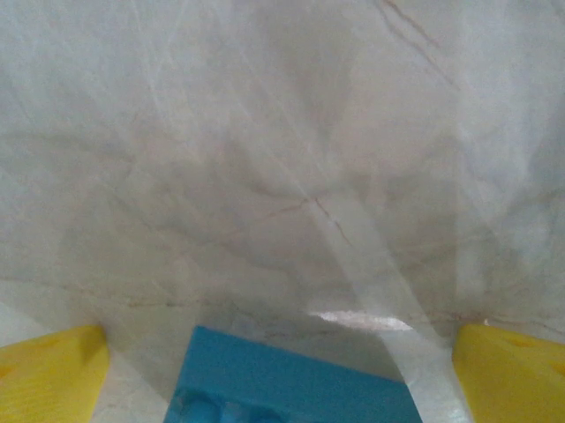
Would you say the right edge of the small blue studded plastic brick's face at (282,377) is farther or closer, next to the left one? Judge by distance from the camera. farther
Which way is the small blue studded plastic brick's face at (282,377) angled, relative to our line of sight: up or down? up
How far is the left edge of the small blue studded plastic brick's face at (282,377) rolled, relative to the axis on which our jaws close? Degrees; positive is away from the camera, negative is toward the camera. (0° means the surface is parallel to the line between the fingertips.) -19
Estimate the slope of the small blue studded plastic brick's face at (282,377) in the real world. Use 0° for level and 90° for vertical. 87 degrees
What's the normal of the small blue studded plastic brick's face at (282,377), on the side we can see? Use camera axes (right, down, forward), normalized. (0.33, -0.86, -0.38)
